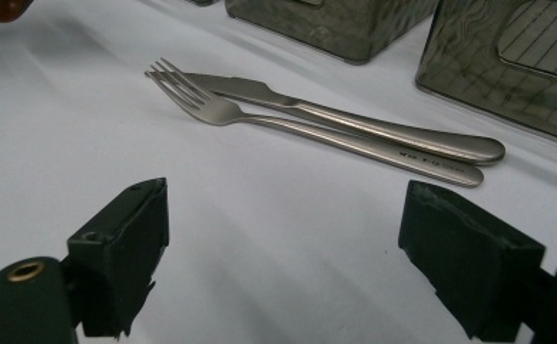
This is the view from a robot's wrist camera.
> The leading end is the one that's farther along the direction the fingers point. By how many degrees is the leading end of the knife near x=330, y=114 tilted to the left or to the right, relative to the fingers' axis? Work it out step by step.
Ends: left x=186, y=73; right x=500, y=163
Axis, right to left (right, down, forward): [-0.87, -0.35, 0.35]
Fingers: [-0.08, -0.31, 0.95]
Result: 59 degrees to the left
